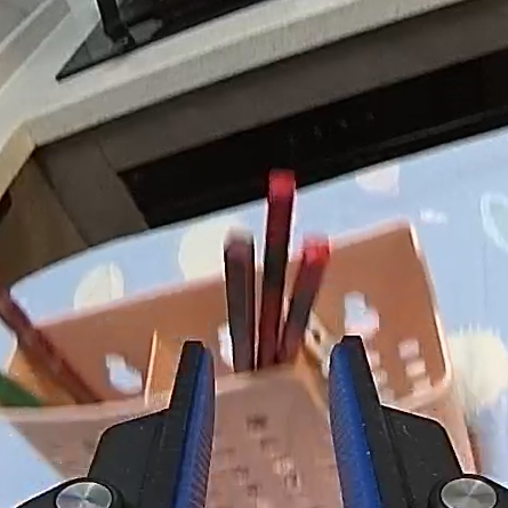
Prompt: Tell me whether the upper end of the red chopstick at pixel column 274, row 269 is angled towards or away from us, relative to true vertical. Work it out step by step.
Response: Ends: upper column 283, row 170; lower column 265, row 367
Axis, lower to upper (right, down, forward): x=0.05, y=-0.75, z=-0.66
Up: x=-0.37, y=-0.74, z=-0.56
Result: towards

